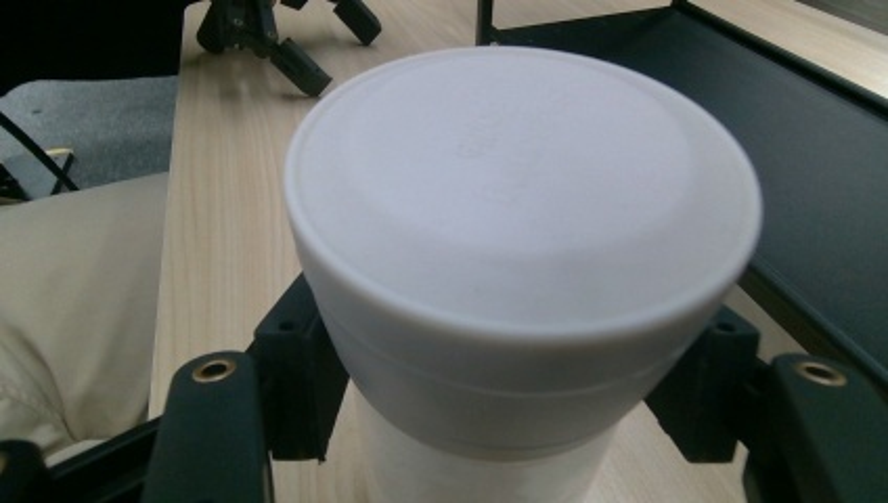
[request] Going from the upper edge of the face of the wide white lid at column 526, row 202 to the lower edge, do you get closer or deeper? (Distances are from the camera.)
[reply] closer
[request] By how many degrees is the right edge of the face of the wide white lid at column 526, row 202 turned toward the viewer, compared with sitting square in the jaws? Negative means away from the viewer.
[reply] 0
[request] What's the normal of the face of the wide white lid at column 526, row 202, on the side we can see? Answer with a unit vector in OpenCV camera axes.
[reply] x=0.01, y=-0.62, z=-0.79
